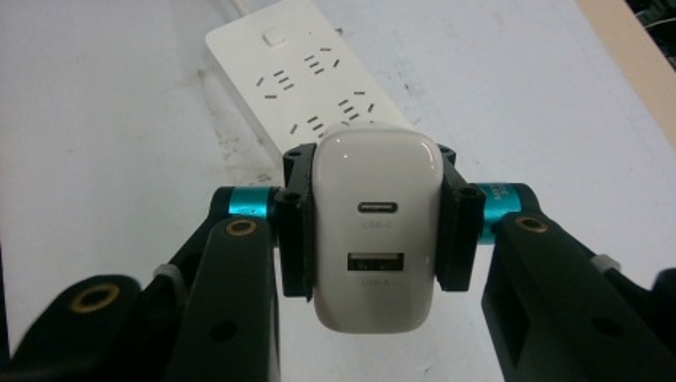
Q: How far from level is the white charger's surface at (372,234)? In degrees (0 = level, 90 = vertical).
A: 31 degrees
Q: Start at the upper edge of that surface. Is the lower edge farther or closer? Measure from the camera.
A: farther
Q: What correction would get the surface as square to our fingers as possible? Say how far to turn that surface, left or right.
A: turn it right by 1 degree
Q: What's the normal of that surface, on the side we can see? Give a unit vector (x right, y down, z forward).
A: x=-0.01, y=0.20, z=-0.98
